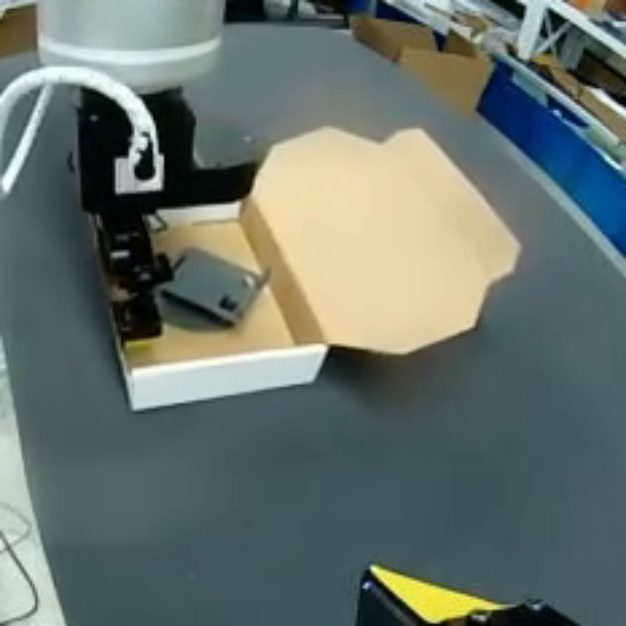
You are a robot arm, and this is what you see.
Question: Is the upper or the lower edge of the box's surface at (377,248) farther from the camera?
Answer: Upper.

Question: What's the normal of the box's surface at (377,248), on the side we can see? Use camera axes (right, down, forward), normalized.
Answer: x=-0.06, y=-0.59, z=-0.81

